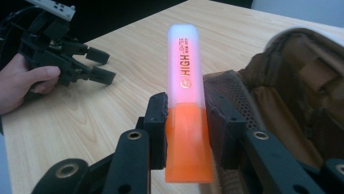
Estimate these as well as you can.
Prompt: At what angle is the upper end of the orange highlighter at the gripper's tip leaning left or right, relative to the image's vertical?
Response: Left by 3 degrees.

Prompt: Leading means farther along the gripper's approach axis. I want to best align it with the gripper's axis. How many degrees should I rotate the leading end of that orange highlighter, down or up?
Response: Turn it down by 49 degrees.

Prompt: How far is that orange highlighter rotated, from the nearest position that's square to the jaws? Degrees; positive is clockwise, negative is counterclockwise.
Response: -2

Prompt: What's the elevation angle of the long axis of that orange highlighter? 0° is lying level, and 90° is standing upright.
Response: 22 degrees.

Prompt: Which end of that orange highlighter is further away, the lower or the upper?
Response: Upper.

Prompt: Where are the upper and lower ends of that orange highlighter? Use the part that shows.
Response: (182, 24) and (191, 182)

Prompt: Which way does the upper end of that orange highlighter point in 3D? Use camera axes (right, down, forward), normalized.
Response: (-0.02, -0.92, 0.39)

